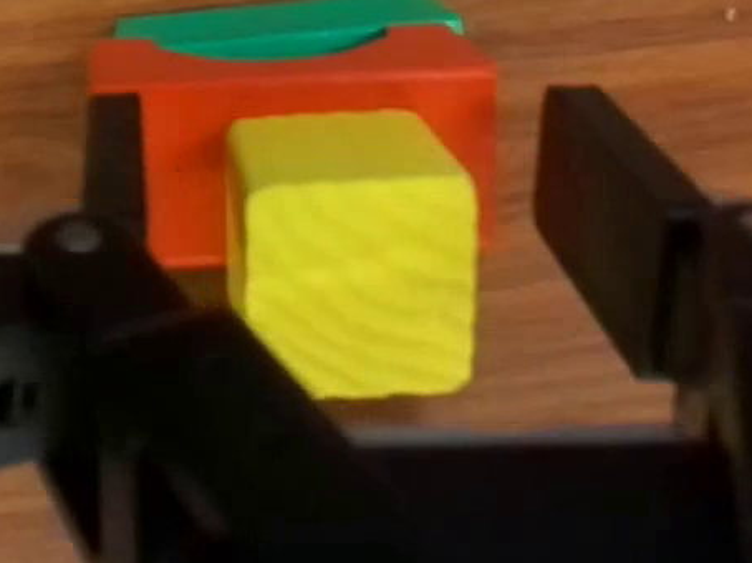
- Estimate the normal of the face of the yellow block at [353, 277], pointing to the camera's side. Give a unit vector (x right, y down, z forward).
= (0.19, 0.44, -0.88)
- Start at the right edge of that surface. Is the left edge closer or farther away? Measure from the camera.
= Closer.
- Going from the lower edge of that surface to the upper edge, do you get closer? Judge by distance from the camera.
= Yes.
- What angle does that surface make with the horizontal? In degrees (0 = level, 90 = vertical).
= 2 degrees.
